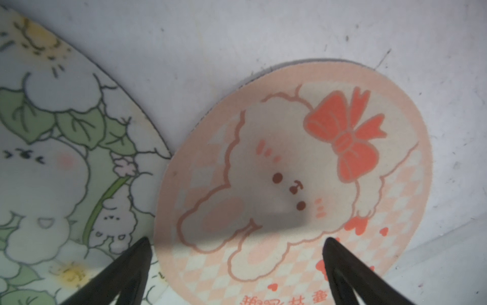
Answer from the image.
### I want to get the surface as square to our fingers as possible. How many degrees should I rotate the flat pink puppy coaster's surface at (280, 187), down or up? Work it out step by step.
Normal (right, down, forward): (0.18, 0.33, -0.93)
Fingers: (-0.01, -0.46, 0.89)
Result: Turn it 8° down

